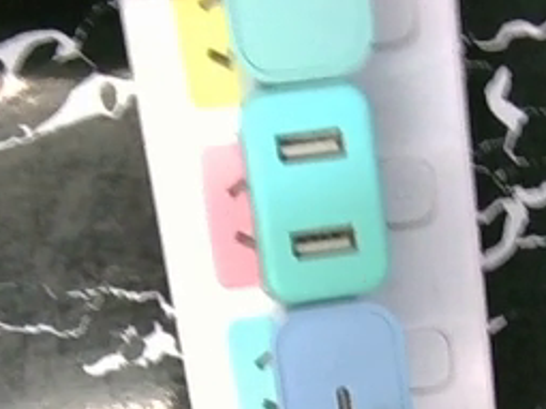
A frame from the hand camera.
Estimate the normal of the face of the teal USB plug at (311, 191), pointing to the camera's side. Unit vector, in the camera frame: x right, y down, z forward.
x=0.00, y=-0.07, z=-1.00

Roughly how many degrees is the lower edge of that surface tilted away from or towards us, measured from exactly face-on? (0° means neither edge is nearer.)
5° towards

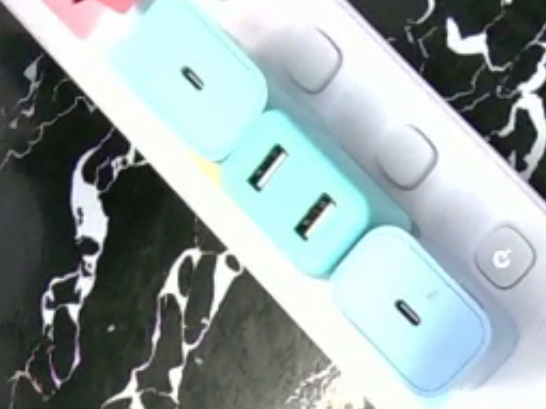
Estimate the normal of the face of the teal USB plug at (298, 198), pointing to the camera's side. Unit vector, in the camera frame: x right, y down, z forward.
x=-0.46, y=-0.17, z=-0.87

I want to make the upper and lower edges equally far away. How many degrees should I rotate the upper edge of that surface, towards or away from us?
turn it 11° towards us

